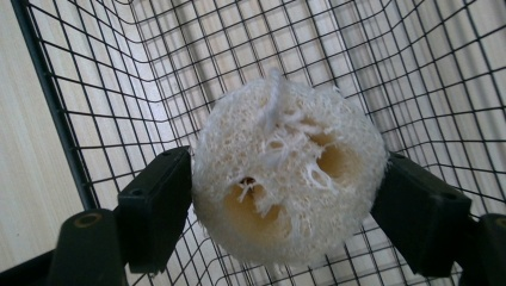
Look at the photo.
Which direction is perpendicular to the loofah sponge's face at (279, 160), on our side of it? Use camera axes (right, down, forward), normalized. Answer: (0.03, 0.19, -0.98)
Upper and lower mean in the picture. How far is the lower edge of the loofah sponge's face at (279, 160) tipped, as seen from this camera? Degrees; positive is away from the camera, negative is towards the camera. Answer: 15
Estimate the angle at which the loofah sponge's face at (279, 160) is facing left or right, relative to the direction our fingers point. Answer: 1° right
